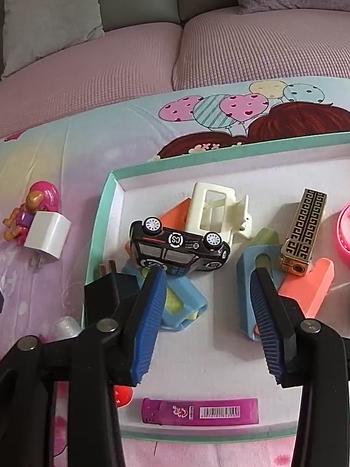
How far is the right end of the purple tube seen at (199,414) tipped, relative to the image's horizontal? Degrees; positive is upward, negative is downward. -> -1
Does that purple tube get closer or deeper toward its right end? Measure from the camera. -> closer
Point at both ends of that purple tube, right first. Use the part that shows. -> (258,412) and (141,410)
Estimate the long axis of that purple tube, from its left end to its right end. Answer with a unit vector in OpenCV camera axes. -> [0.96, -0.10, -0.25]
